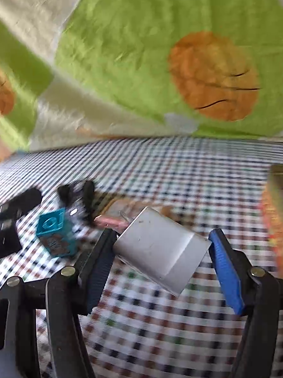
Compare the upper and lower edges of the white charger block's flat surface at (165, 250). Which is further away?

upper

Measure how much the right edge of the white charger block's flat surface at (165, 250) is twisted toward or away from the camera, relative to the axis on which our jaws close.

1° toward

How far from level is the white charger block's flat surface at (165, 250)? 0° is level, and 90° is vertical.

16°

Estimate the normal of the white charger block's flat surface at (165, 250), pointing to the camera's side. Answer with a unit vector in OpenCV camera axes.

(-0.09, -0.61, -0.79)

